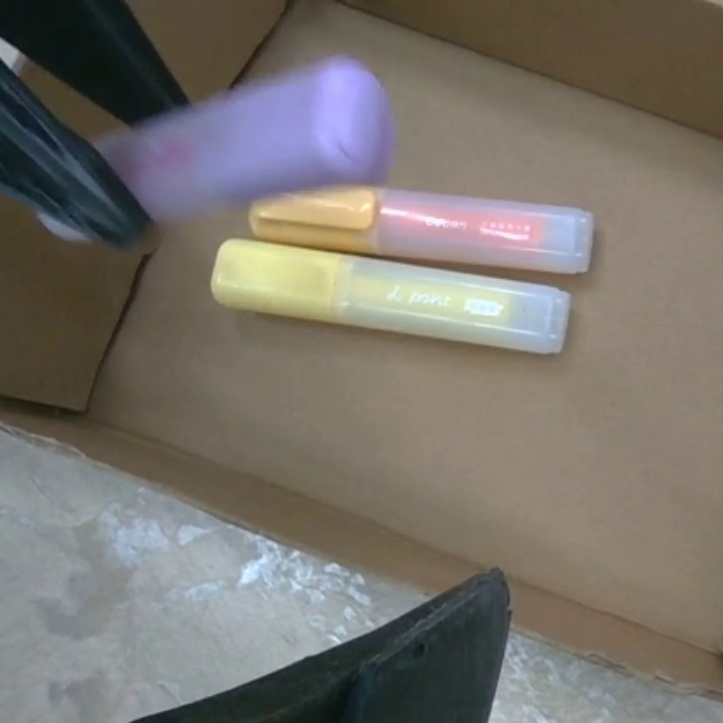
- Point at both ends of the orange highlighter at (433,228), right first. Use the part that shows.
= (592,243) and (249,211)
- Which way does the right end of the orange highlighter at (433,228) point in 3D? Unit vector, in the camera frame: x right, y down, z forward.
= x=0.93, y=0.07, z=-0.37
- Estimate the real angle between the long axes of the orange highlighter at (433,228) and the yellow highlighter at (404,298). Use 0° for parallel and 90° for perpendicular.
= 4°
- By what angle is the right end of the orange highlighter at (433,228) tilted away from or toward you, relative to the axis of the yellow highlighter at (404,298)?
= 1° away
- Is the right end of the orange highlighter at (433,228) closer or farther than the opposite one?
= Closer
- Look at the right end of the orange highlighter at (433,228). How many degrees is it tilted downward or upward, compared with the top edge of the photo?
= 5° down
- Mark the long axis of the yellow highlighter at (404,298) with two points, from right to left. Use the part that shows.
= (566,325) and (212,268)
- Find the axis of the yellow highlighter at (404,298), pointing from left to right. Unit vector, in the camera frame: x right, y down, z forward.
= x=0.92, y=0.14, z=-0.38
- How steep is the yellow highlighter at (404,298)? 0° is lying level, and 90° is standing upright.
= 2°
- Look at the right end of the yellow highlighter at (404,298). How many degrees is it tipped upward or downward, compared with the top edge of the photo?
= 9° down
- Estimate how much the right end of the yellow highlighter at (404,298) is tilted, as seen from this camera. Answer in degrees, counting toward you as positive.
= 21
